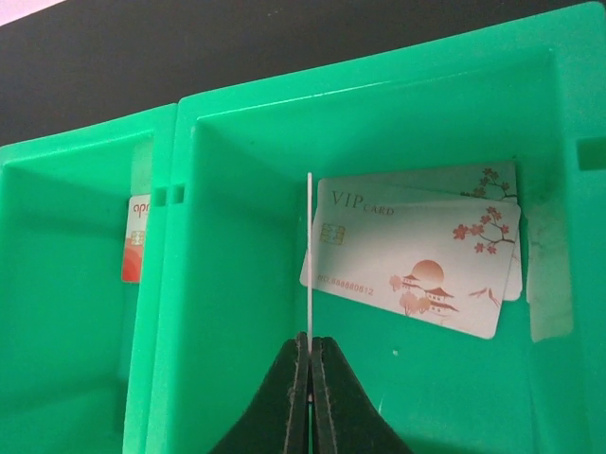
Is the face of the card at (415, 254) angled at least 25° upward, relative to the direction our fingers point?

yes

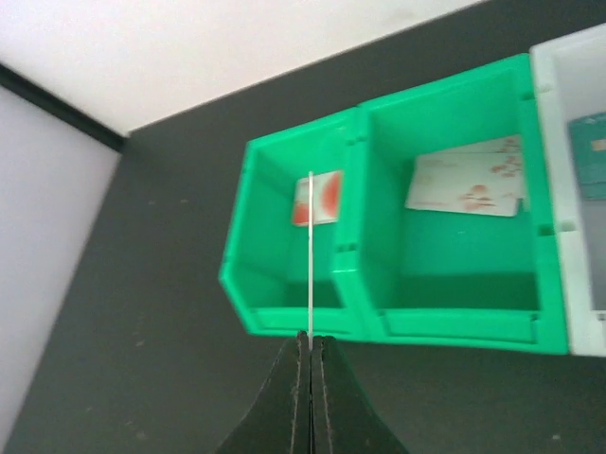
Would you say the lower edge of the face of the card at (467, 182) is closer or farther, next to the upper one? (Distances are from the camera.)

closer

